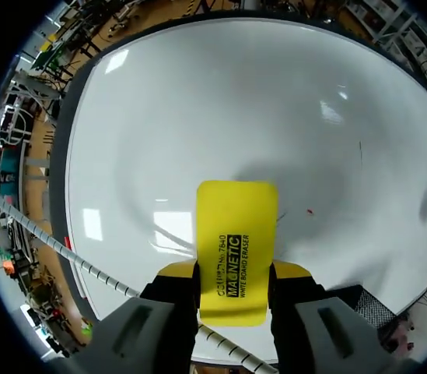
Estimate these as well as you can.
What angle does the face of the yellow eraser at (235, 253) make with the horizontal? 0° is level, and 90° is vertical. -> 5 deg
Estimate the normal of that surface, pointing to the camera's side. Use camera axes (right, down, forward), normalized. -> x=-0.12, y=-0.09, z=-0.99
